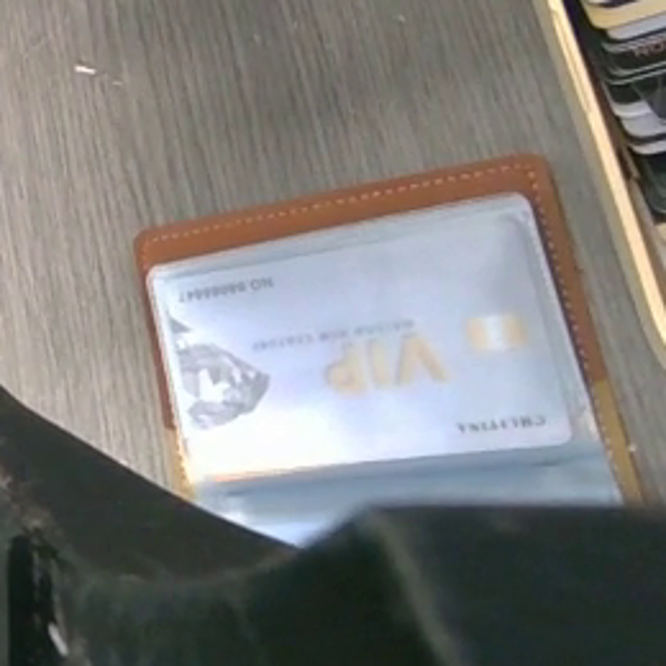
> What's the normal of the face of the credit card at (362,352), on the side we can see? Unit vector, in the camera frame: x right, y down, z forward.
(-0.11, -0.10, -0.99)
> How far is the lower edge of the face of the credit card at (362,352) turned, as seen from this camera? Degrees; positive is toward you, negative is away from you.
5
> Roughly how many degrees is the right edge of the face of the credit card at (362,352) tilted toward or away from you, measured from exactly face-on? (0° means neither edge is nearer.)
5 degrees toward
